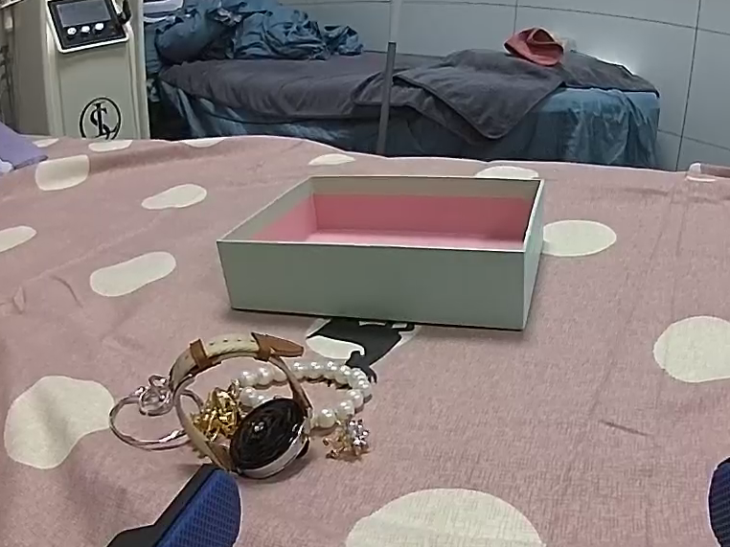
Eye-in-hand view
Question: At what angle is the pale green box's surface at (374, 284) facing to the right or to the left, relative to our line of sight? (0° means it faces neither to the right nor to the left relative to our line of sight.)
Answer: left by 21°

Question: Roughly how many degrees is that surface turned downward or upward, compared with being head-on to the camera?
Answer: down by 27°

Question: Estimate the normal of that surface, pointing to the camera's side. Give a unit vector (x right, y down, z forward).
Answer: (-0.33, 0.42, -0.85)

